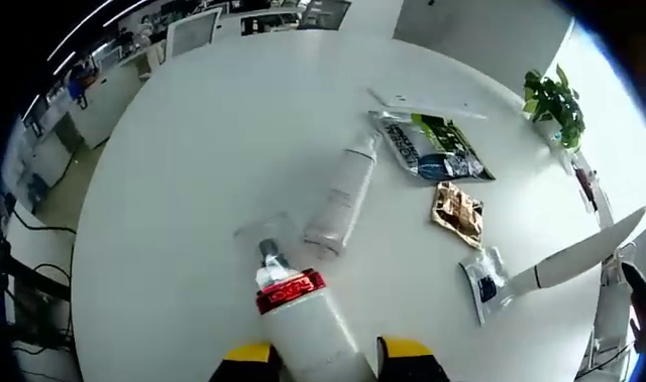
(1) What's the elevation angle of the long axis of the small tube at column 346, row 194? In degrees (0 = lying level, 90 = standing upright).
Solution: 3 deg.
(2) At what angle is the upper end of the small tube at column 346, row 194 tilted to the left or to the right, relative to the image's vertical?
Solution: Right by 22 deg.
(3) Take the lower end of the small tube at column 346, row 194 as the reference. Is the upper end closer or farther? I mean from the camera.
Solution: Farther.
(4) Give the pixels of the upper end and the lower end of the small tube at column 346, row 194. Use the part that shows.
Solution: column 372, row 129 and column 320, row 259
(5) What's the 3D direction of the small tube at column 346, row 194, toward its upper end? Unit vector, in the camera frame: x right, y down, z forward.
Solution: x=0.36, y=-0.76, z=0.54
